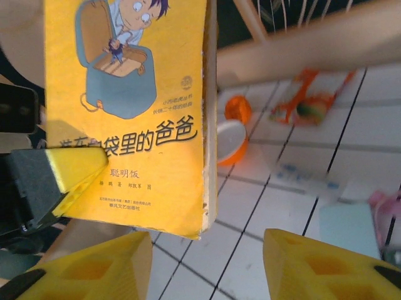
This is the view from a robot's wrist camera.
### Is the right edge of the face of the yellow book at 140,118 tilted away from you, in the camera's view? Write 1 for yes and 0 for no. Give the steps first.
Normal (right, down, forward): x=-0.36, y=0.00, z=-0.93
Result: 0

